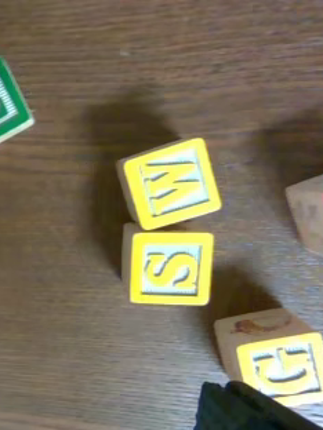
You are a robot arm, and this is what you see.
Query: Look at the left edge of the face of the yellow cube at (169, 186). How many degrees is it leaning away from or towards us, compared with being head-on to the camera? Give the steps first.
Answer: Normal (right, down, forward): (0.21, 0.15, -0.97)
Result: towards by 13°
